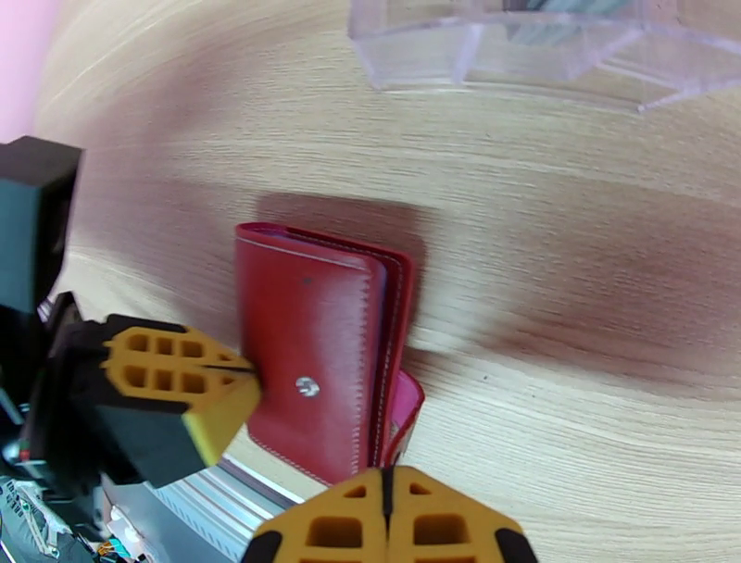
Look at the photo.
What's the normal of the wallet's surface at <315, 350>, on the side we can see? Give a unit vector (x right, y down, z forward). (-0.54, 0.19, -0.82)
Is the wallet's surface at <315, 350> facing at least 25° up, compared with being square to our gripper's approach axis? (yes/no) no
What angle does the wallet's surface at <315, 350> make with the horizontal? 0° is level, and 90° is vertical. 5°
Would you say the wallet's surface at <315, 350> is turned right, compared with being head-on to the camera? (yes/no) no
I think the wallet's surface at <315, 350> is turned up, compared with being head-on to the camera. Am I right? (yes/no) no
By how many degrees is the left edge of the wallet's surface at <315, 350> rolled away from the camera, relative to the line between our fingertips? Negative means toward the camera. 30
